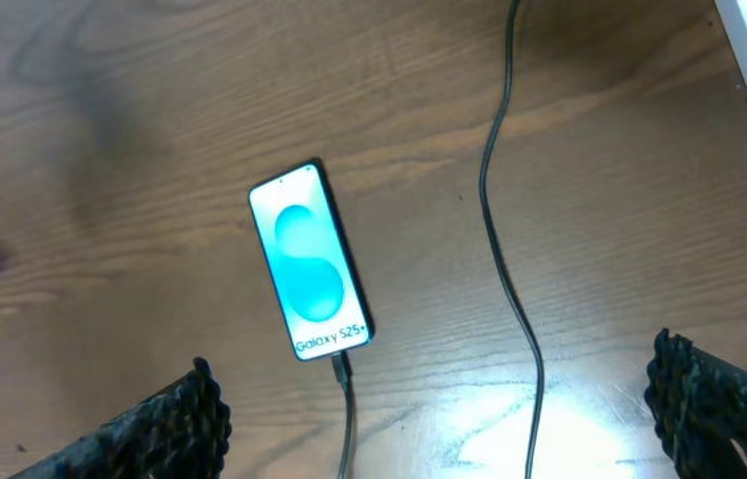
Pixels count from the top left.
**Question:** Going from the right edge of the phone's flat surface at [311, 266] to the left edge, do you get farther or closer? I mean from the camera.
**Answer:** farther

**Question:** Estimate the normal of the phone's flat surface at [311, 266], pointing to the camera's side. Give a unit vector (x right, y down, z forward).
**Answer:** (-0.39, 0.02, -0.92)

